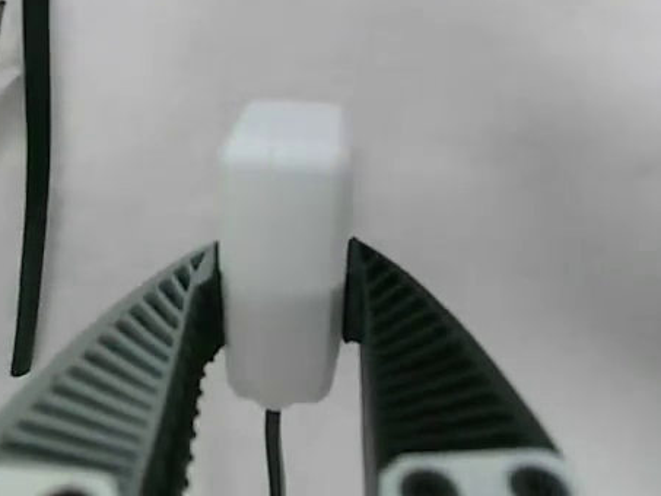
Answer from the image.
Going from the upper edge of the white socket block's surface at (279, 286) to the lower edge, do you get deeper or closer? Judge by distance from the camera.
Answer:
Deeper.
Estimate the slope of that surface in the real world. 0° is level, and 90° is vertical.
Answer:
12 deg.
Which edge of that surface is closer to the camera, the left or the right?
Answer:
Right.
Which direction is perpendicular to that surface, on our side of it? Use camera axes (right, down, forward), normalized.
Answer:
x=-0.07, y=0.55, z=-0.84
